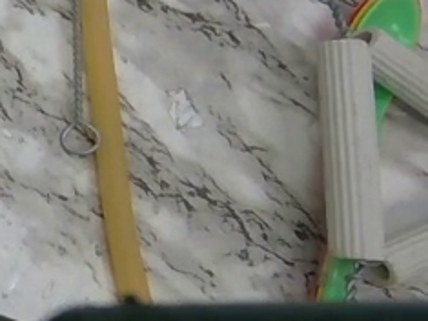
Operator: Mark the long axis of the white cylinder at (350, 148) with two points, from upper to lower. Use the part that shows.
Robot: (344, 39) and (357, 259)
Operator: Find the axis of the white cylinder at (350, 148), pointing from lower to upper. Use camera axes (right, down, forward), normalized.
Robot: [0.01, -0.99, 0.12]
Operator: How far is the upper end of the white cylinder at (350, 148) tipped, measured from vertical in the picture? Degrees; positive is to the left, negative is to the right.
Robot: 3
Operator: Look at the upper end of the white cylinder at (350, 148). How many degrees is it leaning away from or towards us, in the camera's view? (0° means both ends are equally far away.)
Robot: 8 degrees away
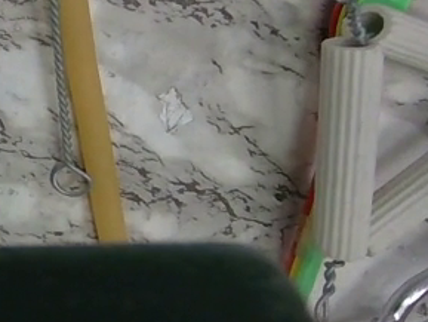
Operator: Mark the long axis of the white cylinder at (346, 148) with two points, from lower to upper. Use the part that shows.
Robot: (340, 258) and (352, 39)
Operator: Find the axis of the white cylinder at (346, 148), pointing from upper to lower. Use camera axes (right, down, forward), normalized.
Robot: [-0.02, 0.87, 0.49]
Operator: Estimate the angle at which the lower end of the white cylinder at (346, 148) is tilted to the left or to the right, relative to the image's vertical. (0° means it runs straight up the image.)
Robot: 3 degrees left
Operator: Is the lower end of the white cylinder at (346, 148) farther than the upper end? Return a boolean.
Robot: true
